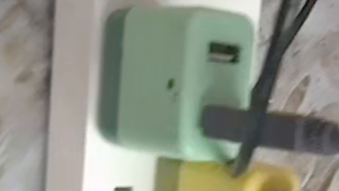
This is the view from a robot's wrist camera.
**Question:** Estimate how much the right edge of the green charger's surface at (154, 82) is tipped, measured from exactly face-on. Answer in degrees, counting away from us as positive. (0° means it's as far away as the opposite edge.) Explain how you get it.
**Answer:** Normal (right, down, forward): [-0.78, -0.08, -0.62]
Result: -53

